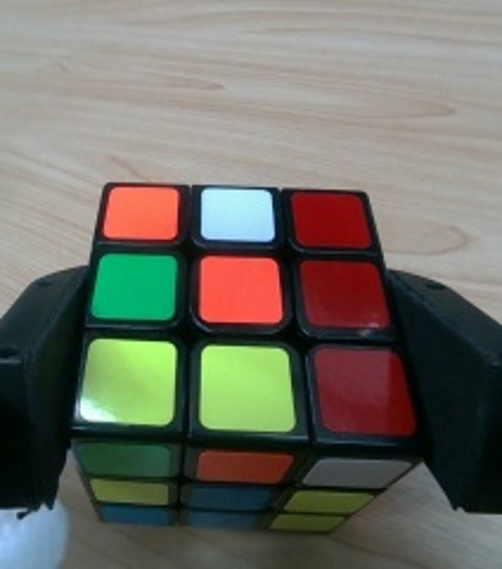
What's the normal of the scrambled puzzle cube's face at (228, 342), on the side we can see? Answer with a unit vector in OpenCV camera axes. [0.10, -0.59, -0.80]
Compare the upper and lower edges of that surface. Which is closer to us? The lower edge
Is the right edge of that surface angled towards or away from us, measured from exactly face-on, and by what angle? 5 deg away from us
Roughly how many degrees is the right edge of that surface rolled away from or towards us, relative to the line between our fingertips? 1 deg towards us
